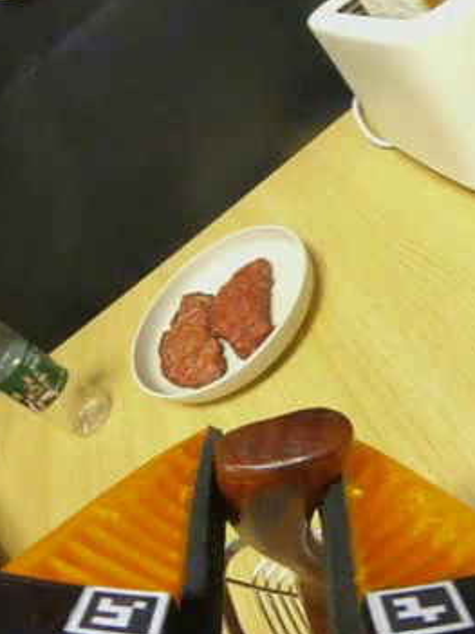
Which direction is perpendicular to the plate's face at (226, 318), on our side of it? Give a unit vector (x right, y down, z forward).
(-0.64, -0.52, -0.56)

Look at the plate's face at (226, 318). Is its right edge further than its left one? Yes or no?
no

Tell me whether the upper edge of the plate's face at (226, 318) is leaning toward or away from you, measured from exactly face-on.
away

